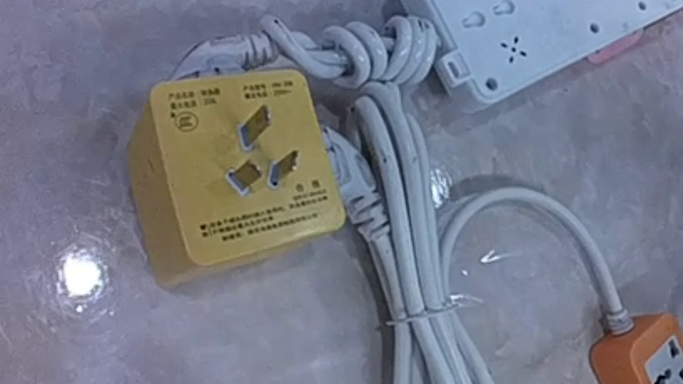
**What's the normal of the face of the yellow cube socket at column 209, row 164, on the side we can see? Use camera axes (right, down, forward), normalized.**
[0.46, -0.24, -0.86]

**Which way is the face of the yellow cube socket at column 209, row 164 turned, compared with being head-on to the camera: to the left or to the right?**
Right

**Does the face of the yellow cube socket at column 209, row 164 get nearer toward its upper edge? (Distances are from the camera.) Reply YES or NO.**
NO

